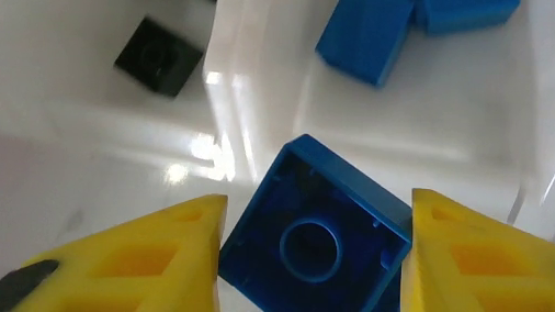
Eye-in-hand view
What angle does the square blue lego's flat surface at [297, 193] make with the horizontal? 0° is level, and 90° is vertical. 4°
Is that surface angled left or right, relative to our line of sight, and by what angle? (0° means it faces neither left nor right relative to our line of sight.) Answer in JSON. {"direction": "left", "degrees": 15}
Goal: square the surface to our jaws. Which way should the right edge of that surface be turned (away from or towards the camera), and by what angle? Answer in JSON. {"turn": "away", "degrees": 12}
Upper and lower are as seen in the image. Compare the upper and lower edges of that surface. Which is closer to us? The upper edge
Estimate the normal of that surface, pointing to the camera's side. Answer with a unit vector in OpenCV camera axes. (-0.29, 0.08, -0.95)
